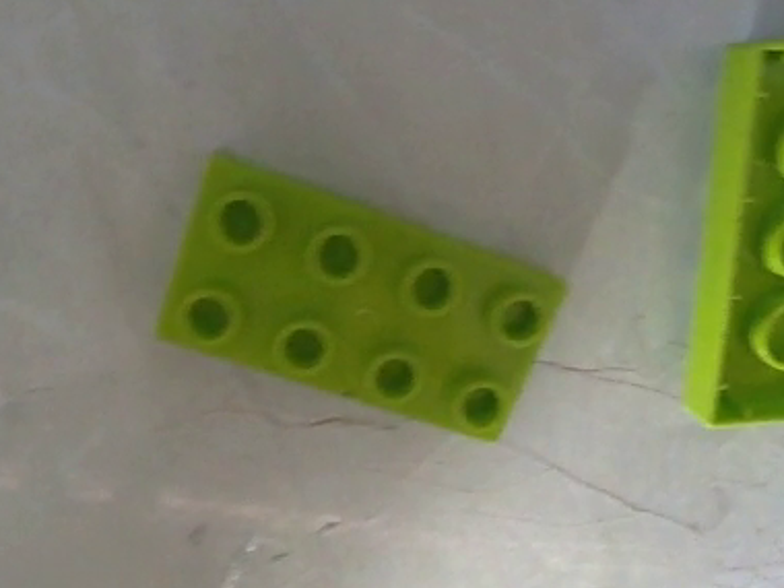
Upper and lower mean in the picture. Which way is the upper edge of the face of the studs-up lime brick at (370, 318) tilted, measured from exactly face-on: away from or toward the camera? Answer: toward
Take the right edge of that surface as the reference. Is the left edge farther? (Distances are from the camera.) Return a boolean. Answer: false
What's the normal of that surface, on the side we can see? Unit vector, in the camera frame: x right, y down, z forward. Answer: (0.20, 0.16, -0.97)
